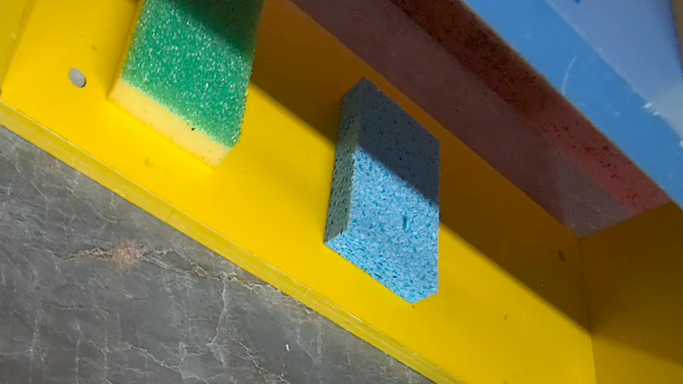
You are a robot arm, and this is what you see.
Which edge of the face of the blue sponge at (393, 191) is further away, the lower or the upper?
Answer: The upper edge
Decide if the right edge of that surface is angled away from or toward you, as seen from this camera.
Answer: Away from me
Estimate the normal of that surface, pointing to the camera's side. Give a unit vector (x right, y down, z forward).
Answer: [0.73, -0.47, -0.49]
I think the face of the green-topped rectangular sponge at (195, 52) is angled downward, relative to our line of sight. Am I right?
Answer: Nope
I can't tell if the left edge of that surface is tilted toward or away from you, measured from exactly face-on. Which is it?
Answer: Toward me
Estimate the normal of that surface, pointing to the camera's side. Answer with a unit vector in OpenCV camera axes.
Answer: [0.73, -0.46, -0.50]
